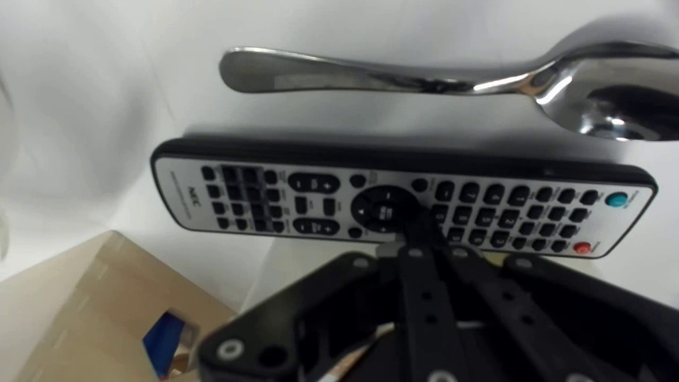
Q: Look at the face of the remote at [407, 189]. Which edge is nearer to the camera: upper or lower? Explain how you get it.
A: Normal (right, down, forward): [-0.08, 0.67, -0.74]
Result: the upper edge
